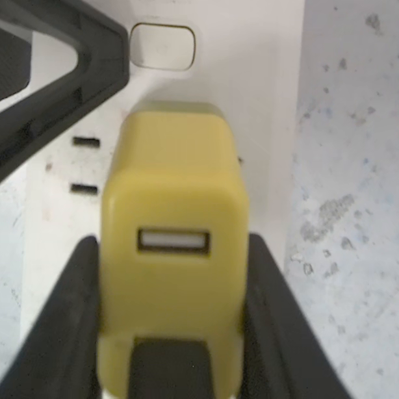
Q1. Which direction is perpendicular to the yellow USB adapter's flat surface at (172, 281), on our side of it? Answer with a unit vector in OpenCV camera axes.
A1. (0.03, 0.39, -0.92)

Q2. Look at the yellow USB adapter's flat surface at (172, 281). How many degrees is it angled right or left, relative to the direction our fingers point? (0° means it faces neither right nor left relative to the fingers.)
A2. left by 1 degree

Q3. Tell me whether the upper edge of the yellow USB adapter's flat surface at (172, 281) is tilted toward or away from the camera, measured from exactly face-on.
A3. toward the camera

